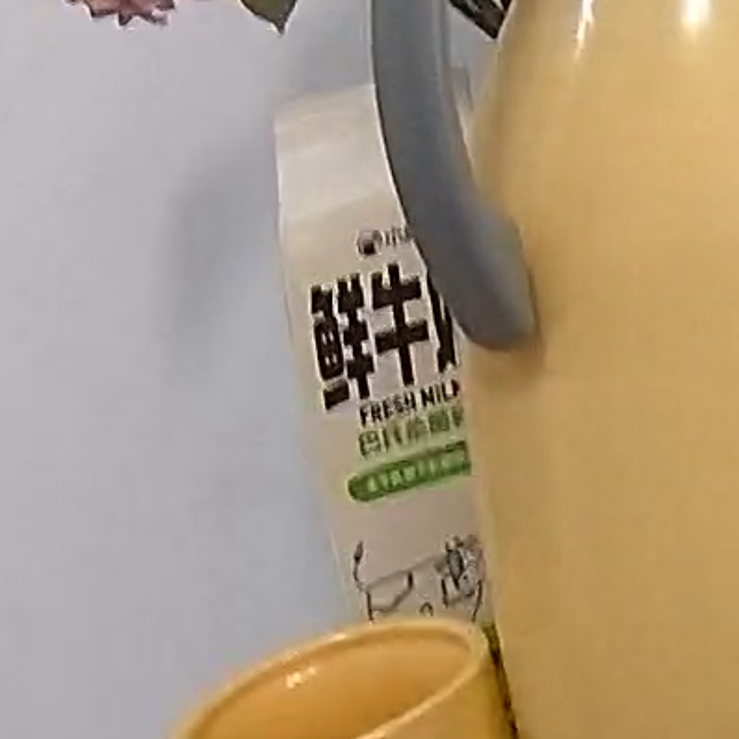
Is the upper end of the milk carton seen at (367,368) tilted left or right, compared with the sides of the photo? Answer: left
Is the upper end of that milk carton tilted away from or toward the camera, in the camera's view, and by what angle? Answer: toward by 2°
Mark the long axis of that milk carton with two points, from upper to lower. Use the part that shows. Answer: (320,92) and (439,641)
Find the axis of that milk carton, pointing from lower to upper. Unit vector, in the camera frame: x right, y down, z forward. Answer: x=-0.28, y=-0.96, z=-0.04
